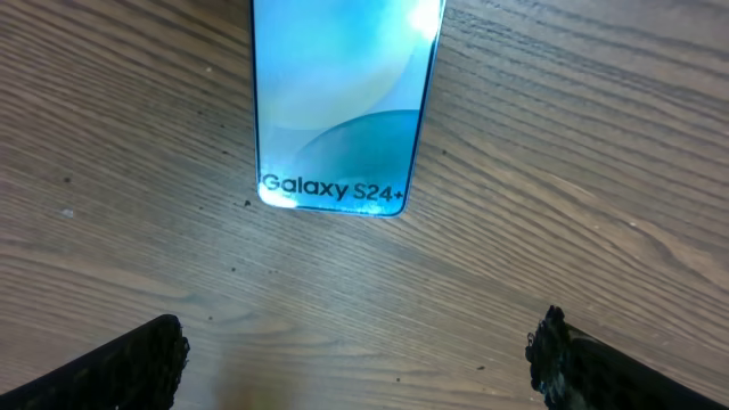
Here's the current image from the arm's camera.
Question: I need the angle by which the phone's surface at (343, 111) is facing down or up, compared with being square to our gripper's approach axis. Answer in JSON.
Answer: {"direction": "down", "degrees": 5}

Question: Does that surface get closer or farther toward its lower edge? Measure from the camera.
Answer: Farther

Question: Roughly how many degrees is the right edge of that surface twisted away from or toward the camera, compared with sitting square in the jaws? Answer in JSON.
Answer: {"direction": "toward", "degrees": 1}

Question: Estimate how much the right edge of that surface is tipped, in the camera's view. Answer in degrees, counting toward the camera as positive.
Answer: 5

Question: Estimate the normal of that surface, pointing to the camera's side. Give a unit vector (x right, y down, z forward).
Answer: (-0.03, 0.52, -0.86)

